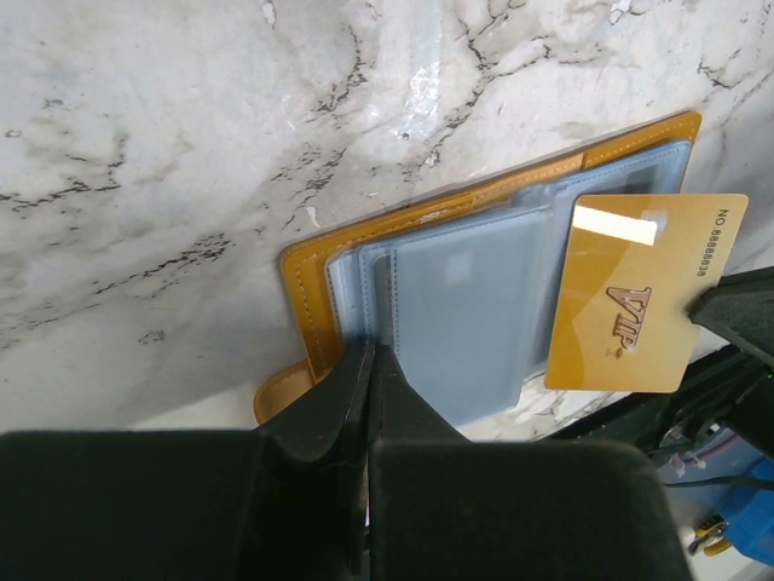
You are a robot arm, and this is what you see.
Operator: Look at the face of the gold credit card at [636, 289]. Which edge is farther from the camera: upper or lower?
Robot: Lower.
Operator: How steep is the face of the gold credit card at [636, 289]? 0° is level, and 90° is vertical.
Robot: 35 degrees.
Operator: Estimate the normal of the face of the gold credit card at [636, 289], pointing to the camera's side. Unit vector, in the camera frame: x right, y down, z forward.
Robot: (-0.13, 0.55, -0.83)
